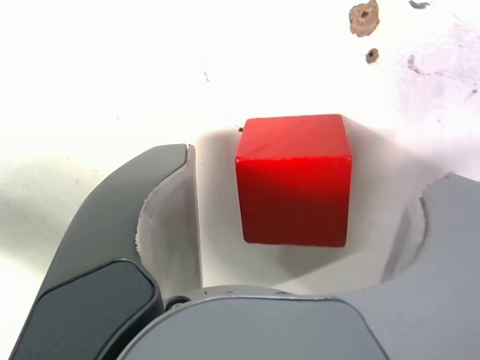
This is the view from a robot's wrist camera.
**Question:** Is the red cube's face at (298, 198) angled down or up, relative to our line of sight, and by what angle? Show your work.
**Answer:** Normal (right, down, forward): [-0.15, 0.48, -0.87]
Result: down by 31°

